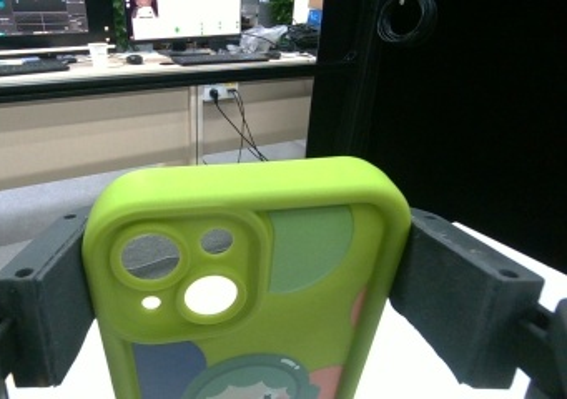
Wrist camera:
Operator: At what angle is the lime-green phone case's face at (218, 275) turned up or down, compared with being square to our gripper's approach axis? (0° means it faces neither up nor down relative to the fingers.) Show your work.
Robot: Normal (right, down, forward): x=0.30, y=0.41, z=-0.86
Fingers: x=-0.18, y=-0.30, z=0.94
Result: down by 7 degrees
